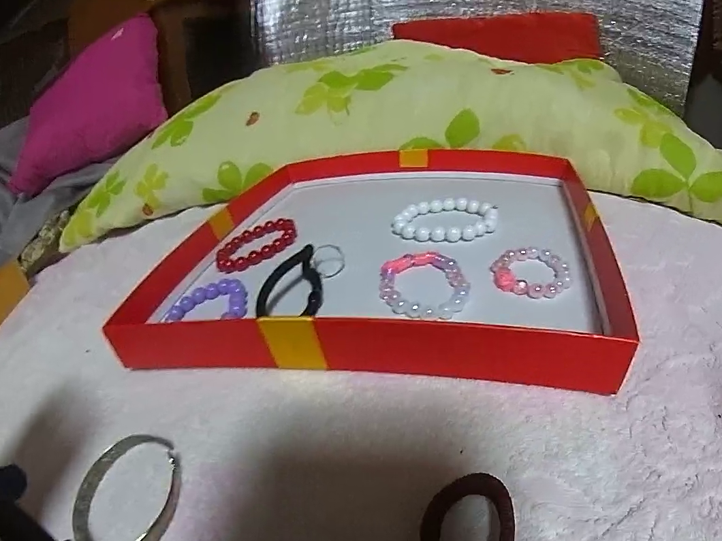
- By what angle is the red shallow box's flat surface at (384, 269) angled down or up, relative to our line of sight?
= Up by 60°.
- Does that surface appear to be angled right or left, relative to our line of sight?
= Left.
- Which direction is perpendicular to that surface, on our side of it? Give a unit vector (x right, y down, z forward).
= [-0.14, -0.86, -0.49]
